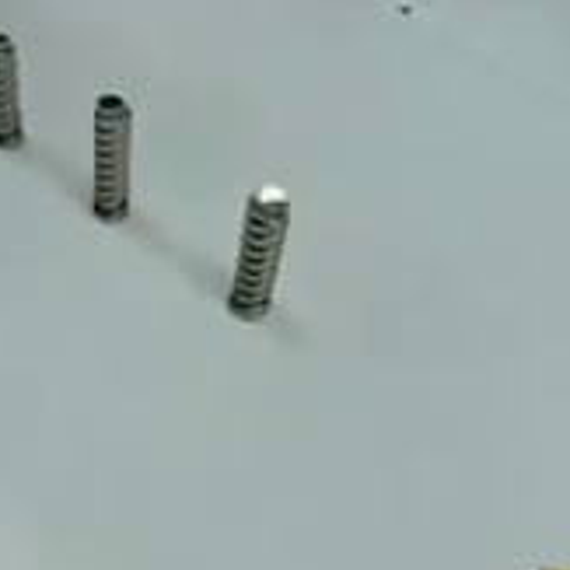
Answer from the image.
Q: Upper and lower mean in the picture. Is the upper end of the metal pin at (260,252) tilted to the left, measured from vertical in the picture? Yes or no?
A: No.
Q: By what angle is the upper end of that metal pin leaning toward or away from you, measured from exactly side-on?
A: Toward me by 44 degrees.
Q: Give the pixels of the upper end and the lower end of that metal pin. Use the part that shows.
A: (273,186) and (246,317)
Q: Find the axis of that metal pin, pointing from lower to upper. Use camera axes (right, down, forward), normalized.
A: (0.18, -0.68, -0.71)
